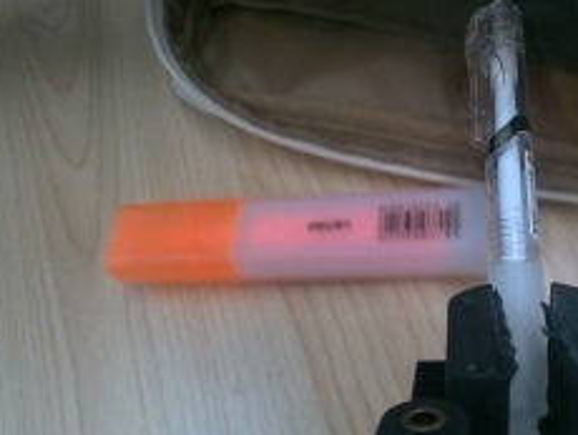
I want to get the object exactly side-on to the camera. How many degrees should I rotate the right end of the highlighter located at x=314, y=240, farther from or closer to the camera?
Turn it farther from the camera by 24 degrees
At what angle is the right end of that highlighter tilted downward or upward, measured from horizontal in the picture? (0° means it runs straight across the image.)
Upward by 2 degrees
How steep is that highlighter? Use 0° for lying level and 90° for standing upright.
1 degree
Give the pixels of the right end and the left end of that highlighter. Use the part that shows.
x=489, y=233 and x=105, y=248
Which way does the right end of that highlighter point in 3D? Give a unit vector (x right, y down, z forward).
[0.91, -0.06, -0.40]
